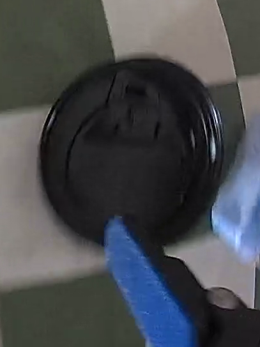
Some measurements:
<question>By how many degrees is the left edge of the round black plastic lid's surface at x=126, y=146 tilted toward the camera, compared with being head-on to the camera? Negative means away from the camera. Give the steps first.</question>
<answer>Normal (right, down, forward): [0.38, 0.10, -0.92]
Result: 22</answer>
